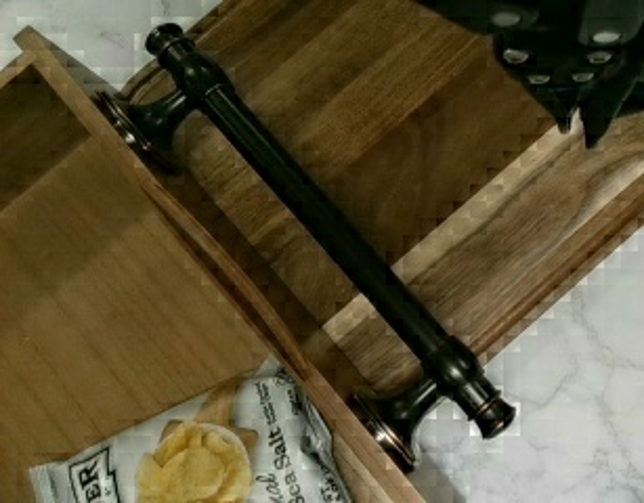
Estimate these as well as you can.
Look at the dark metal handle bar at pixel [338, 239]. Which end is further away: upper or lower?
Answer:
The upper end
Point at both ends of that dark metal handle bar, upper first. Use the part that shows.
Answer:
[155, 28] and [503, 429]
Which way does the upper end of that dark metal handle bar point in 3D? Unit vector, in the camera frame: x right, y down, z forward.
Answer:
[-0.62, -0.74, 0.26]
